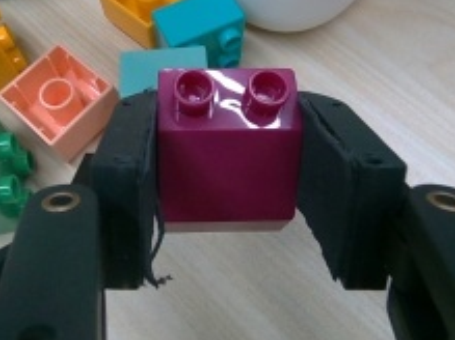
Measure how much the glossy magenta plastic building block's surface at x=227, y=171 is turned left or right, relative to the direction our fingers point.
left by 3°
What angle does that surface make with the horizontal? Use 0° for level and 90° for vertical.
43°
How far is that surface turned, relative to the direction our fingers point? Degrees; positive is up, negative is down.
3
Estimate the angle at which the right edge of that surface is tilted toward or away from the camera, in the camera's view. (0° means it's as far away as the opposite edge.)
away by 3°
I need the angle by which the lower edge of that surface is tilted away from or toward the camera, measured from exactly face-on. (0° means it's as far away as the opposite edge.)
away by 24°
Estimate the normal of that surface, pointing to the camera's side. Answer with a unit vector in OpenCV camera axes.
(0.04, 0.40, -0.92)
